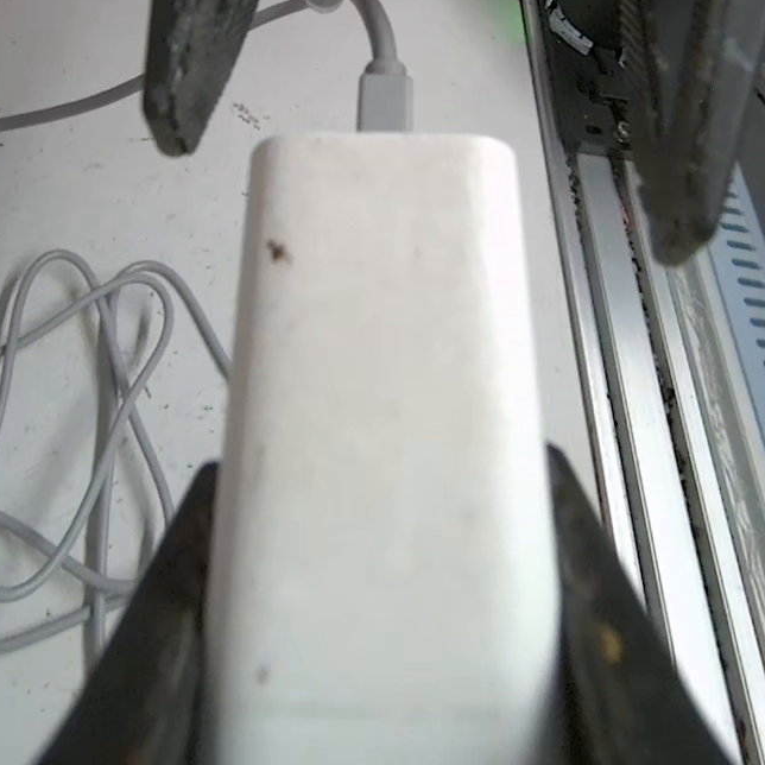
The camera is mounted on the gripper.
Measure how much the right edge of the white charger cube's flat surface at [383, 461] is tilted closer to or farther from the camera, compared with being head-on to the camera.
1° farther
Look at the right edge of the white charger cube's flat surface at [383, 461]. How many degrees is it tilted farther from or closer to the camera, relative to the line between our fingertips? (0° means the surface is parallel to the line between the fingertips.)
0°
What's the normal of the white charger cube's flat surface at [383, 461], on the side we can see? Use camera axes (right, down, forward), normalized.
(0.01, -0.20, -0.98)
